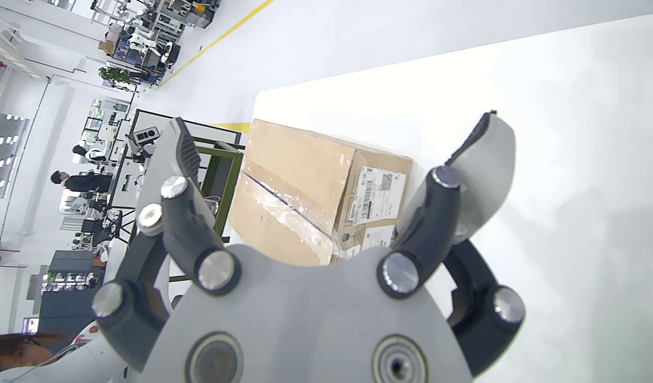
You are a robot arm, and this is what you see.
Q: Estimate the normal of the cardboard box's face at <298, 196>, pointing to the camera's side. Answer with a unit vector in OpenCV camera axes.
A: [-0.72, 0.01, -0.69]
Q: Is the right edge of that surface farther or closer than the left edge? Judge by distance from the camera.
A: Closer
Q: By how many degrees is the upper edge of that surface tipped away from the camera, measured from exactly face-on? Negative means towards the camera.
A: -1
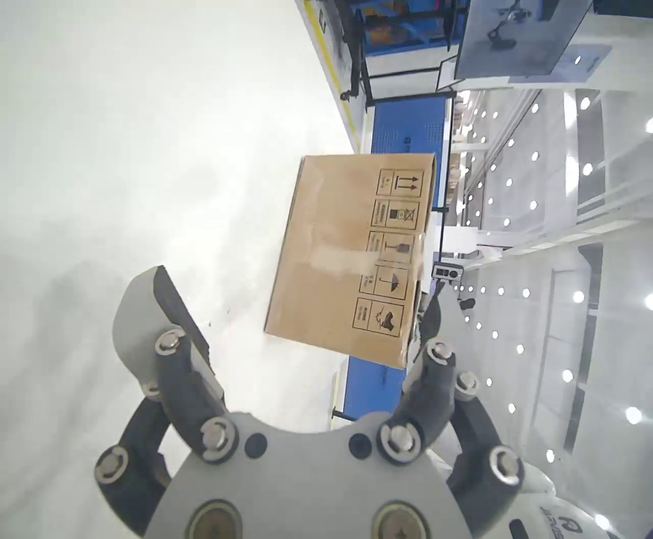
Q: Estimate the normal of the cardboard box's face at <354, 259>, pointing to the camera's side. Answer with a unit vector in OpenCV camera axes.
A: [-0.25, -0.19, -0.95]
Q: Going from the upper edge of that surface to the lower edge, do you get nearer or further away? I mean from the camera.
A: Nearer
